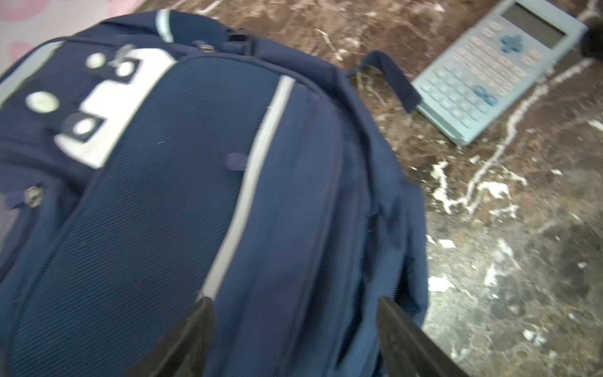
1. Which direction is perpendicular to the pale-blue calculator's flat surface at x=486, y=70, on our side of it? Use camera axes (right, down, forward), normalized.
[-0.11, -0.19, -0.98]
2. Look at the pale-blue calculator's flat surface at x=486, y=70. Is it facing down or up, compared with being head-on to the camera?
Up
